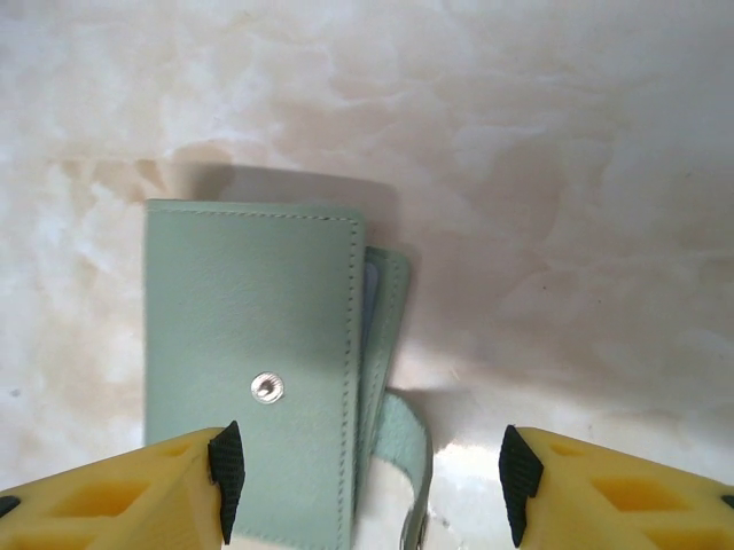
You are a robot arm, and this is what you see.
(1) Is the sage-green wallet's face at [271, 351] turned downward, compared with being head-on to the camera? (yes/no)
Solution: yes
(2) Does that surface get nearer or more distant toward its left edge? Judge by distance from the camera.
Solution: more distant
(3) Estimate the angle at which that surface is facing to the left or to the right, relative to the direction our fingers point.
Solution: 13° left
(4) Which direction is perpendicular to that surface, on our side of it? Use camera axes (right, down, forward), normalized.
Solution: [-0.21, 0.15, -0.97]
